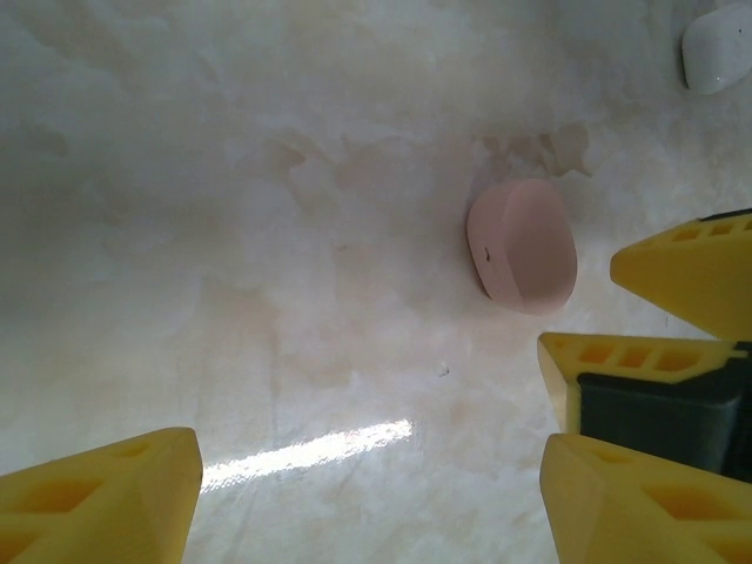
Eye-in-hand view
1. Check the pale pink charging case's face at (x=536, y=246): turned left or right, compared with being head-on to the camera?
Right
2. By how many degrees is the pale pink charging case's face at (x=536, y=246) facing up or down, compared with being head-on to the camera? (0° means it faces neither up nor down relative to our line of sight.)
Down by 1°
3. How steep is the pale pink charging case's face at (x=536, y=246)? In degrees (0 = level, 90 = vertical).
1°
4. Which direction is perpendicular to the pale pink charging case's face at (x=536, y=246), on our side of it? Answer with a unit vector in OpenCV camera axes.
x=0.51, y=0.07, z=-0.86
